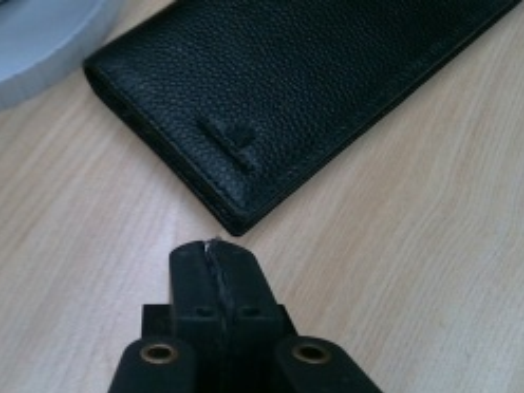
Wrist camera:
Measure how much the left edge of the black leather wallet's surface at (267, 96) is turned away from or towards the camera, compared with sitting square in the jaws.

Towards by 1 degree.

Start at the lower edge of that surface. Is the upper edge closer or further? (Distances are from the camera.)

Further.

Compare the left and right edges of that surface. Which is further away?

Right.

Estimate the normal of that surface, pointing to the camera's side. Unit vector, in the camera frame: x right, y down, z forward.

x=0.21, y=-0.43, z=-0.88

